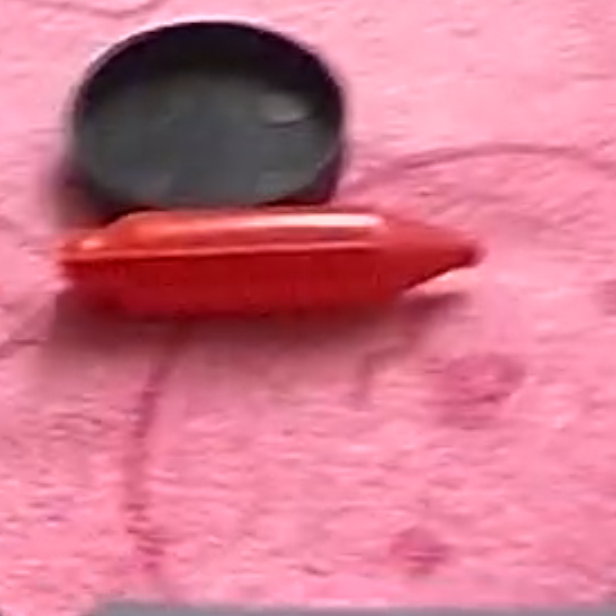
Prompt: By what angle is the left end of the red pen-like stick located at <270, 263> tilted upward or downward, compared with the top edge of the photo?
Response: Down by 2 deg.

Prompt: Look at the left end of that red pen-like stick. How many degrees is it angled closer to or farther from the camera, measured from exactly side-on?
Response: Closer by 4 deg.

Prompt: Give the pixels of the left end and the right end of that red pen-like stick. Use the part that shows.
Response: <59, 267> and <480, 254>

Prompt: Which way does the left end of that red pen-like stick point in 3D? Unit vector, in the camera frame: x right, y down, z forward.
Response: (-0.99, 0.04, -0.10)

